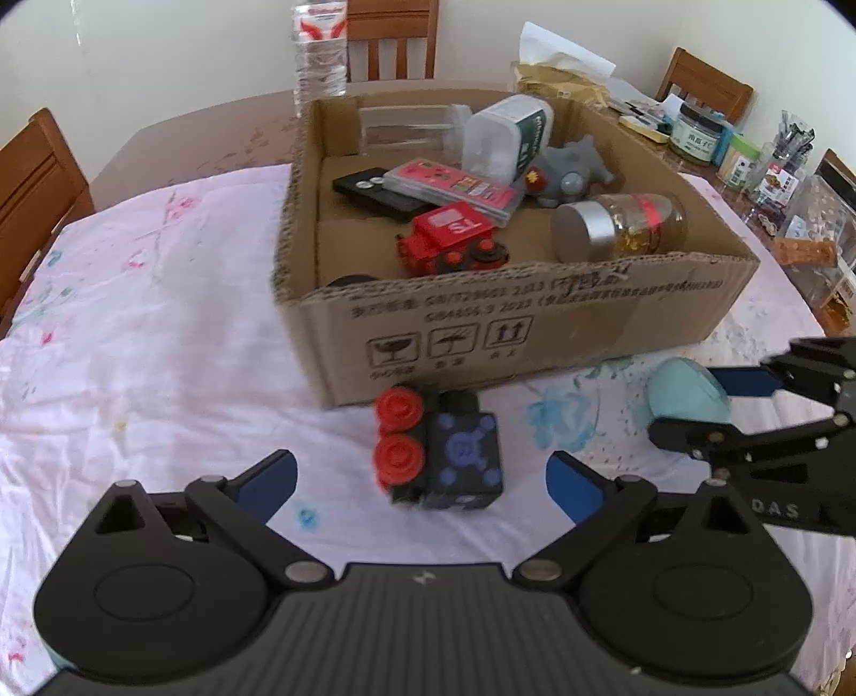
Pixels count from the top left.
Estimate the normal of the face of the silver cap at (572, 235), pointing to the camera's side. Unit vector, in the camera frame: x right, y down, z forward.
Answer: x=-0.92, y=0.29, z=-0.24
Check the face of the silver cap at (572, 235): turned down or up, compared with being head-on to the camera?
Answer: down
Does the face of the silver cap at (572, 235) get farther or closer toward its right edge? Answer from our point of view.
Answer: closer
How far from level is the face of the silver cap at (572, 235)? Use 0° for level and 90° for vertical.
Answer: 88°
